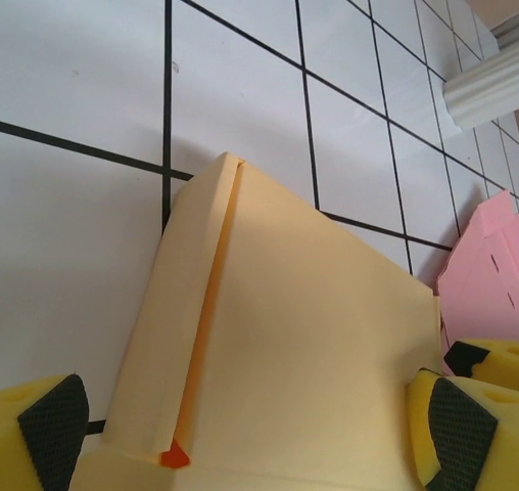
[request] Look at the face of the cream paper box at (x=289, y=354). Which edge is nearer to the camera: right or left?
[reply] The left edge
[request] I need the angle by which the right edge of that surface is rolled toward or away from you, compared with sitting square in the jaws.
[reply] Away from me by 40°
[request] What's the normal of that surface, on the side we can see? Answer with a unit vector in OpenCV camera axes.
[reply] [0.64, -0.28, -0.71]
